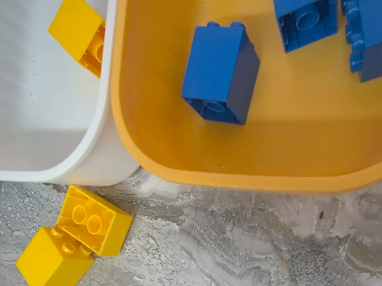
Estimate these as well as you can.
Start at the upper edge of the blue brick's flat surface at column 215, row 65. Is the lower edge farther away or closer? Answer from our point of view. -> closer
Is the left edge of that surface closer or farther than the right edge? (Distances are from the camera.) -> farther
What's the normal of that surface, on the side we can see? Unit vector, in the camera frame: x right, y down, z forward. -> x=-0.45, y=-0.32, z=-0.84
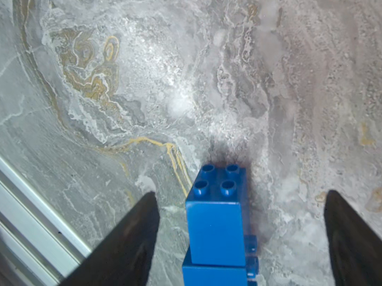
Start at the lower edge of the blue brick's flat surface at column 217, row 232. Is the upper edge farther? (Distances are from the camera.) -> nope
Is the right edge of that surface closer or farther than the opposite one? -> closer
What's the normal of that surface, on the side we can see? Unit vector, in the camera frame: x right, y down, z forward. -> x=-0.31, y=0.45, z=-0.84
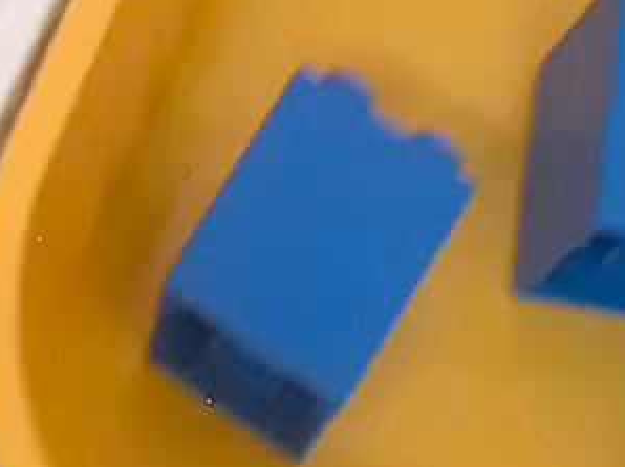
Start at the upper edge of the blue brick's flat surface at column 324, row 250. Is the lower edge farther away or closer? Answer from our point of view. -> closer
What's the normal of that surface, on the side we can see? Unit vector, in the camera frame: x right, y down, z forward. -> x=0.23, y=-0.37, z=-0.90
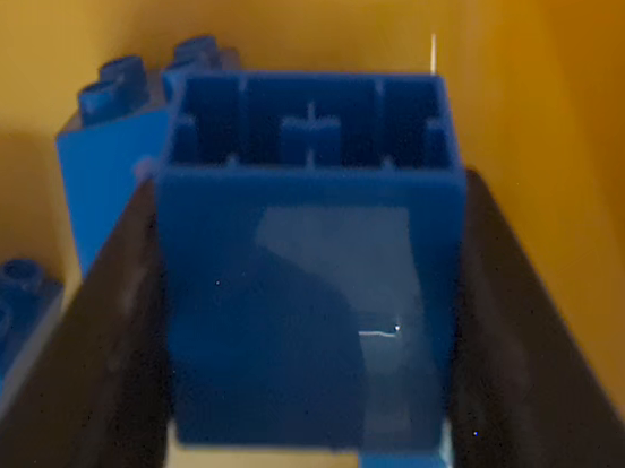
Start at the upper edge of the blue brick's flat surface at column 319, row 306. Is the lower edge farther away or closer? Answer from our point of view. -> farther away
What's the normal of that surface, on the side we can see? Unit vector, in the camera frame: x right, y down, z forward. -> x=-0.02, y=0.62, z=-0.79
